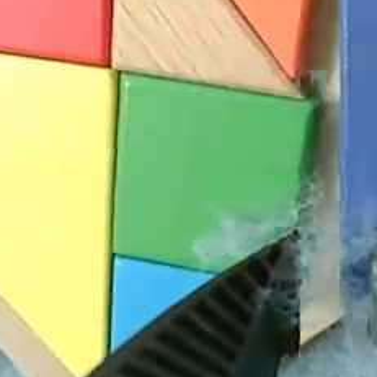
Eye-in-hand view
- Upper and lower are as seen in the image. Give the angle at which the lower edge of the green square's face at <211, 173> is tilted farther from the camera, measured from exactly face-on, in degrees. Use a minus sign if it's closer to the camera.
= 16
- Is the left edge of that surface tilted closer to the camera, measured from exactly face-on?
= No
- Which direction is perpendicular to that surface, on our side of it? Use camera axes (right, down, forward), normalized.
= [-0.28, 0.29, -0.92]
